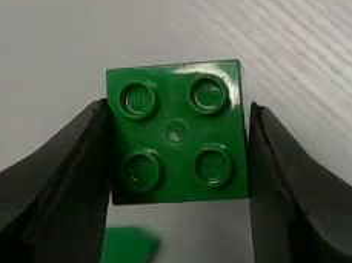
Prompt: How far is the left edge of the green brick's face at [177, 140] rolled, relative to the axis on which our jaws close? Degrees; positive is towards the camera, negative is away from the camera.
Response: -1

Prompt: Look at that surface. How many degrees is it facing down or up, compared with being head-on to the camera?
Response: 5° down

